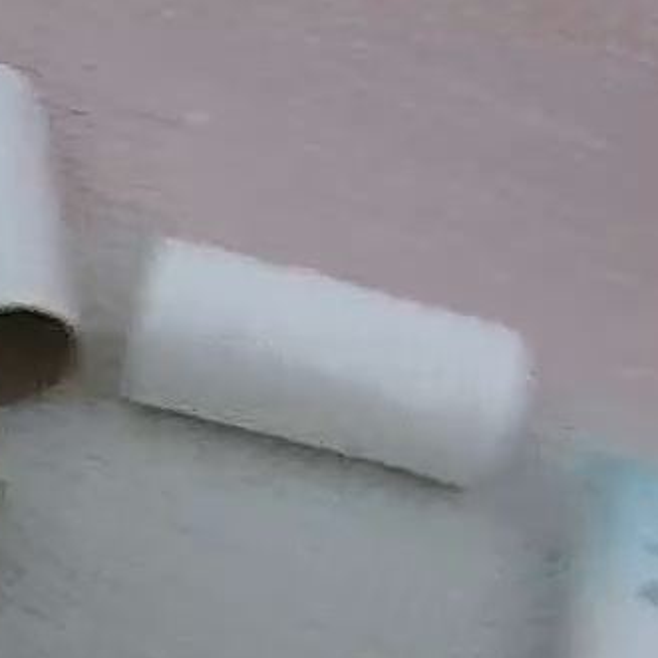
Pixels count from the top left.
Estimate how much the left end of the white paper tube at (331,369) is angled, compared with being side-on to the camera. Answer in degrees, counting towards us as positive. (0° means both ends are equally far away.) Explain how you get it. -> Ends: left (134,316); right (526,426)
Axis, right to left (right, down, forward): (-0.96, -0.26, -0.10)
Result: 7
